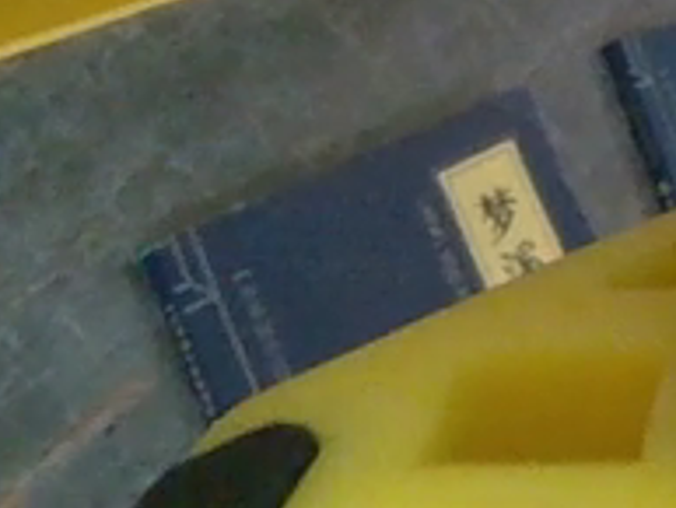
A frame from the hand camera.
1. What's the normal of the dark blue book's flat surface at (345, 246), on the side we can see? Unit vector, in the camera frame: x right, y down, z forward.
[0.51, -0.23, -0.83]
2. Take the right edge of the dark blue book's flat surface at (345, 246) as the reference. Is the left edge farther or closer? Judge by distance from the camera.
Closer
